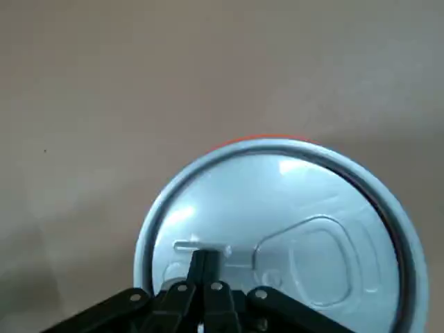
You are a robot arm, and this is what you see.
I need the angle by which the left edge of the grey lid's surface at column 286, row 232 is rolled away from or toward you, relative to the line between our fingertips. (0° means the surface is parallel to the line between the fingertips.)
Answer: Away from me by 7 deg
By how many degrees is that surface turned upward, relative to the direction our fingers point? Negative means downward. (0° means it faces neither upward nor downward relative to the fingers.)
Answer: 9
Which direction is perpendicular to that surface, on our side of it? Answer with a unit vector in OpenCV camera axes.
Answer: [-0.12, -0.04, -0.99]
